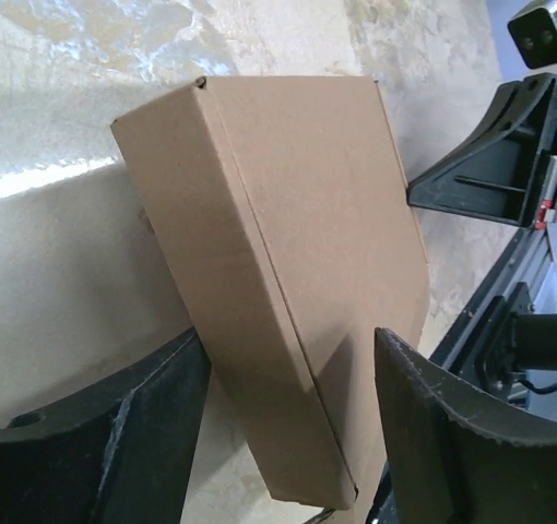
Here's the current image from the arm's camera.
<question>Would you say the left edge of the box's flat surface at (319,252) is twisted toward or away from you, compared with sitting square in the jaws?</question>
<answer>toward me</answer>
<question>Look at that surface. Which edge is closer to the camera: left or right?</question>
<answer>the left edge</answer>
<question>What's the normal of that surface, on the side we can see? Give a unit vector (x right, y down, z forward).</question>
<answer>[0.85, -0.17, -0.50]</answer>
